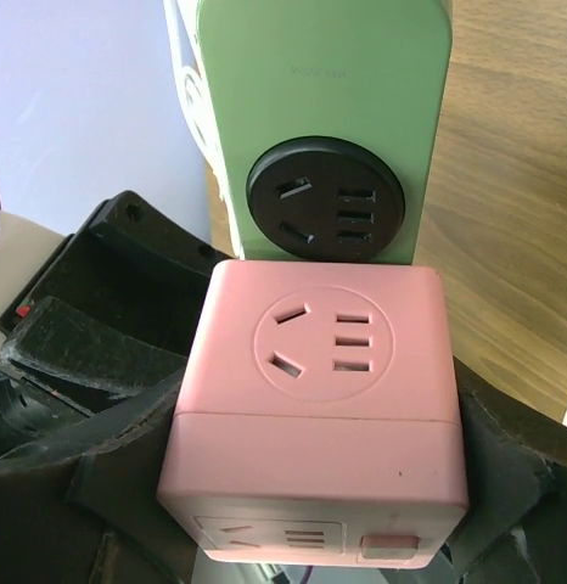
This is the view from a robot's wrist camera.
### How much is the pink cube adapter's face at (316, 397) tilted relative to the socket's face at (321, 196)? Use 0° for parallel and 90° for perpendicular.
87°.

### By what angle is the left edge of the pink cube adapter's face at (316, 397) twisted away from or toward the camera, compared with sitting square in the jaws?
Toward the camera by 3°.

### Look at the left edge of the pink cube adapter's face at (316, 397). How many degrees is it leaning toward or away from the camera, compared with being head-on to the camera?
Away from the camera by 1°.

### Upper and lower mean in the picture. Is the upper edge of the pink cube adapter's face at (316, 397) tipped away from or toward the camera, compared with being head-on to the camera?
Away from the camera.

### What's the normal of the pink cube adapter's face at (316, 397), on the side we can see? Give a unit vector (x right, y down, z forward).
(-0.06, -0.65, -0.76)

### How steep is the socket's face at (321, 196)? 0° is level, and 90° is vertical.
54°.

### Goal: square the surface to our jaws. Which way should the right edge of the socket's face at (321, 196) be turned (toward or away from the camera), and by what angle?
Turn it away from the camera by 3°.

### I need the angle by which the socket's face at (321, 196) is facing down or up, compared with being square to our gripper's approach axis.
Down by 2°.

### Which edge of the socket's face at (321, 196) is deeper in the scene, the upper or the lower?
The lower edge.

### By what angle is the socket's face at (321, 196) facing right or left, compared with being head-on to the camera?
Left by 7°.

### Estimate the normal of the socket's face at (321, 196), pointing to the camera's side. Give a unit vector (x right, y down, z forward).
(-0.13, 0.78, -0.61)

